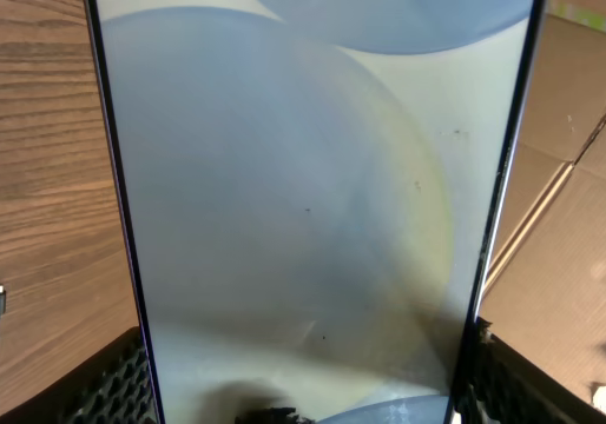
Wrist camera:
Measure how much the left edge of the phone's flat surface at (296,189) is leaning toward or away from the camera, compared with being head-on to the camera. 0°
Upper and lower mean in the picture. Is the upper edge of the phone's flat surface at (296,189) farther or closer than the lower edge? Closer
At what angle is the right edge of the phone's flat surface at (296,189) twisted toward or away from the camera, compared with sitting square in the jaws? 1° toward the camera
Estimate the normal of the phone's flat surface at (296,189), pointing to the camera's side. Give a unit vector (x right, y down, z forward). (0.01, 0.38, -0.93)
